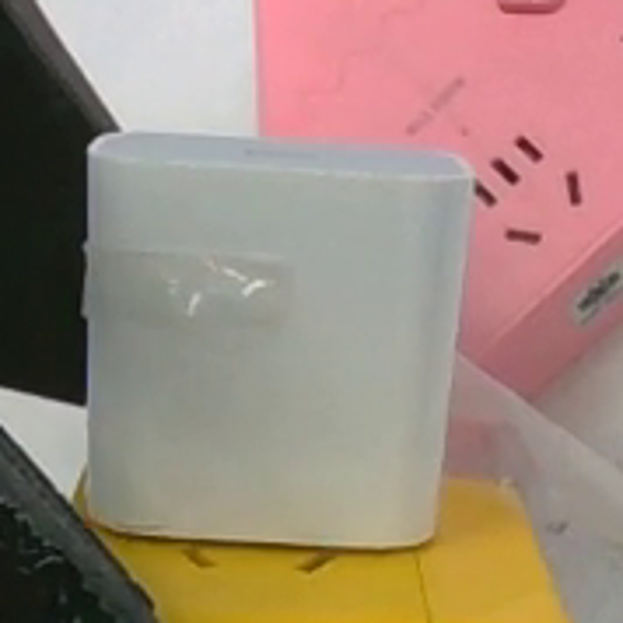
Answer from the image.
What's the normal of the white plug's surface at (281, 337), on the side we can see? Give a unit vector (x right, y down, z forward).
[-0.05, 0.16, -0.99]
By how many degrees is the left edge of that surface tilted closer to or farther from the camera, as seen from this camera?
farther by 4 degrees
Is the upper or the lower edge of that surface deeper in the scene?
lower
